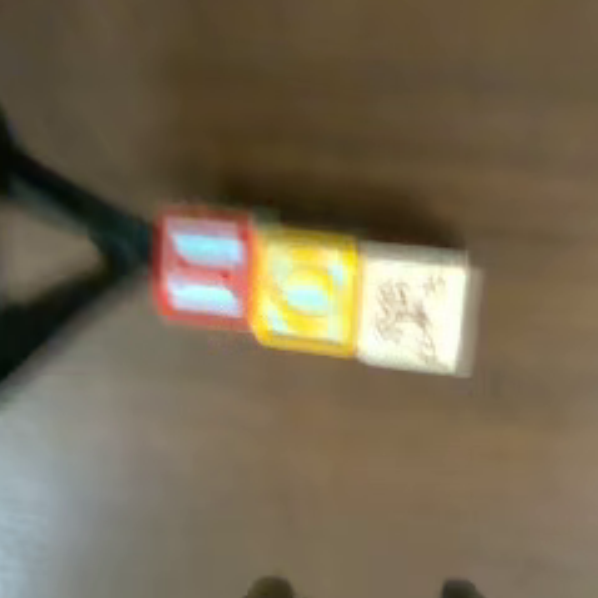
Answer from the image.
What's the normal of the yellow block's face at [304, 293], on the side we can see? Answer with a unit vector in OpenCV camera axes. x=-0.24, y=0.16, z=-0.96
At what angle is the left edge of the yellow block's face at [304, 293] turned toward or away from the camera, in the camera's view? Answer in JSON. {"direction": "away", "degrees": 14}
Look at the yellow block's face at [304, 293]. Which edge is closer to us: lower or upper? upper
